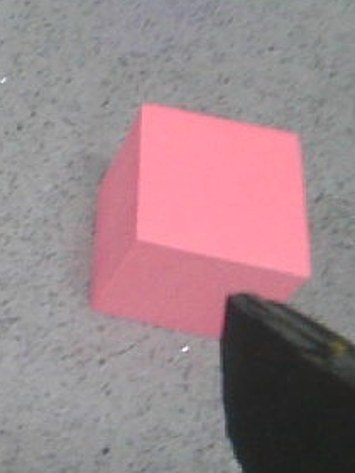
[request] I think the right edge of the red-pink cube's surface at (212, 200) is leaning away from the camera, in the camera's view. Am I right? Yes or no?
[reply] Yes.
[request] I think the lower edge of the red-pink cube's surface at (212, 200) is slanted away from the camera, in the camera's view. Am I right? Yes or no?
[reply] No.
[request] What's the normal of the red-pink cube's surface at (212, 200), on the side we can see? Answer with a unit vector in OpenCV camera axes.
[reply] x=0.34, y=-0.47, z=-0.82
